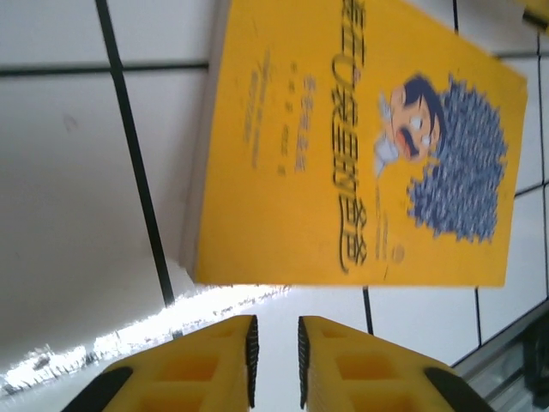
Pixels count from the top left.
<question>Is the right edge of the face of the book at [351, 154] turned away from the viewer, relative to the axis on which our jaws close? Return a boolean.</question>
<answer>true</answer>
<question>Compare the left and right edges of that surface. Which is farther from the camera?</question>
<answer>right</answer>
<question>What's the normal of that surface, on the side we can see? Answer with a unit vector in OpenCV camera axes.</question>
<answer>x=0.50, y=0.00, z=-0.87</answer>
